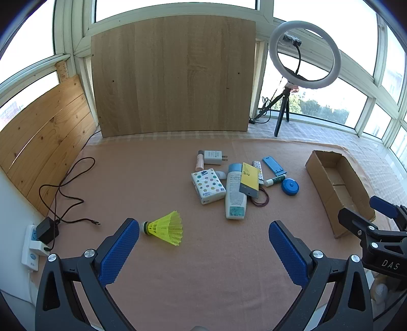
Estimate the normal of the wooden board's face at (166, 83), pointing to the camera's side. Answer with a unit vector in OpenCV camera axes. (0.06, 0.55, -0.83)
